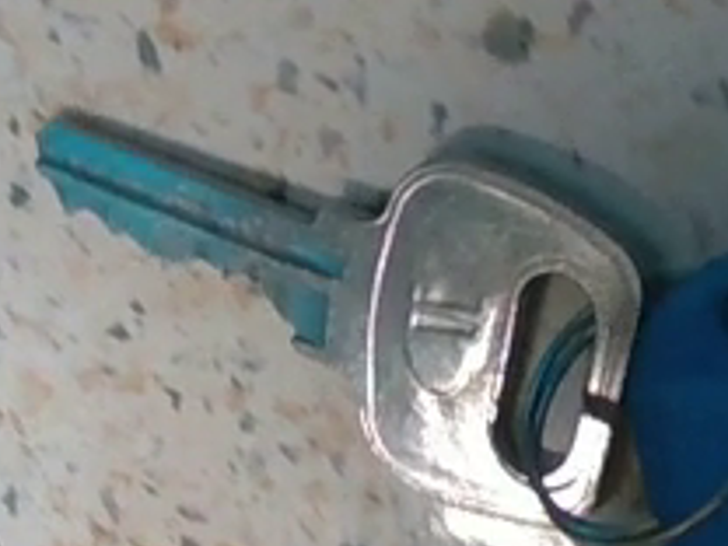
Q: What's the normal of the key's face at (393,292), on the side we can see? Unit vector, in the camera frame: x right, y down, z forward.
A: x=-0.58, y=0.21, z=-0.79
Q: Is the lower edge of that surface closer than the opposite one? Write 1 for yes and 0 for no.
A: 0
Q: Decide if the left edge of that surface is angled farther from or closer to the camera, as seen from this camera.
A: farther
